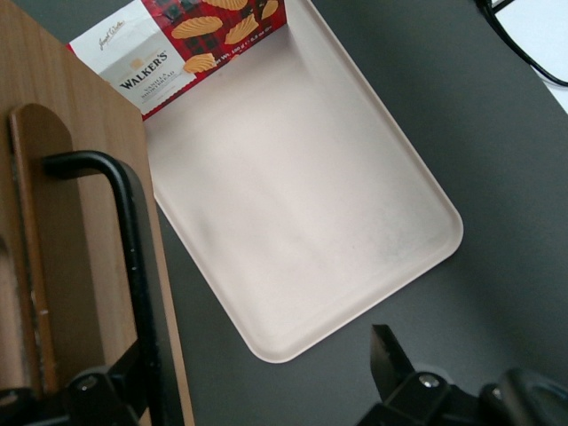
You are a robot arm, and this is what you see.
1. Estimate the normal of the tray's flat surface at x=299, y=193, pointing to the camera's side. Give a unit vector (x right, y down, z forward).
(-0.06, -0.04, -1.00)
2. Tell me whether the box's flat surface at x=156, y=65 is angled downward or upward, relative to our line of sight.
Down.
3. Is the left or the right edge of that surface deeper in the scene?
Right.
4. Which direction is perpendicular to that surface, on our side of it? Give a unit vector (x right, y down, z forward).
(0.59, 0.80, -0.13)
